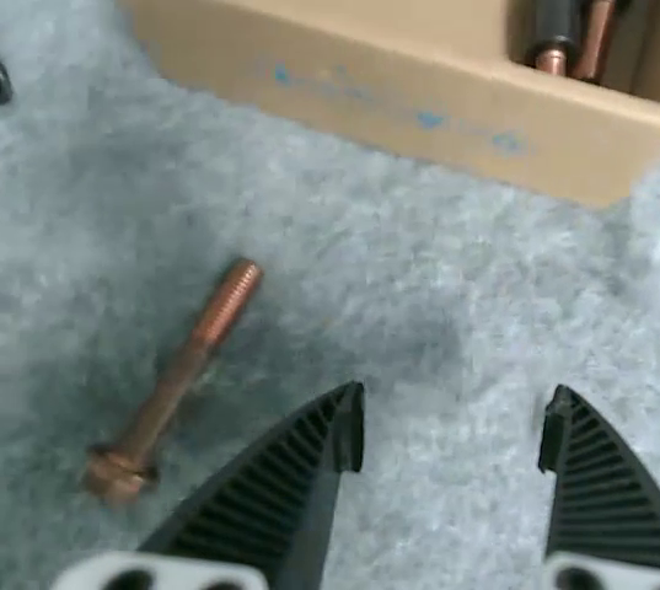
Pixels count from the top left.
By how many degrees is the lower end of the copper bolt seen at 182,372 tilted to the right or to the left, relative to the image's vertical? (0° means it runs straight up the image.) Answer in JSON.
{"direction": "left", "degrees": 32}

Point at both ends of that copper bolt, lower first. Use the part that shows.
103,499 and 251,261

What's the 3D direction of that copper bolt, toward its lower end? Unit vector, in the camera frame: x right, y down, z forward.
x=-0.48, y=0.85, z=-0.21

